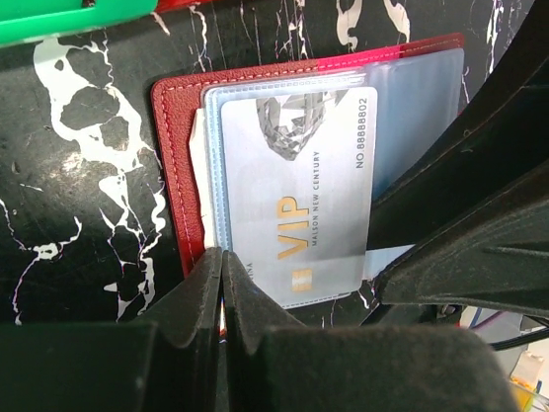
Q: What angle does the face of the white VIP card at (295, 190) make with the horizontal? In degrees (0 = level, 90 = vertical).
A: 29°
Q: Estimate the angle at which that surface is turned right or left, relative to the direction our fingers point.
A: right by 11°
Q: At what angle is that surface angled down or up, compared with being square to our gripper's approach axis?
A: up by 27°
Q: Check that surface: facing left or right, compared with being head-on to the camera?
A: right
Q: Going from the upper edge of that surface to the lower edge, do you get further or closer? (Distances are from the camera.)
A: further
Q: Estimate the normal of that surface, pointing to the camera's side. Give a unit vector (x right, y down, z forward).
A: (0.29, 0.37, -0.88)
